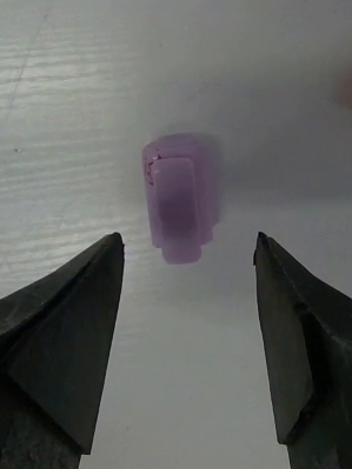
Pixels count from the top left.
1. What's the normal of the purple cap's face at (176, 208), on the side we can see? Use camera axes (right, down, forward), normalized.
[-0.03, 0.39, -0.92]
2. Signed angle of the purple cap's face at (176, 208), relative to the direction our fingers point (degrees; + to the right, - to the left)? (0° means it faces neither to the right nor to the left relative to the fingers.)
2
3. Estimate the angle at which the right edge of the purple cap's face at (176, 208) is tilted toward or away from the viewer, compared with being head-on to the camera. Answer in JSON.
{"direction": "toward", "degrees": 2}
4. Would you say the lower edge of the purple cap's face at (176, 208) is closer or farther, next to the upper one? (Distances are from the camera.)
farther
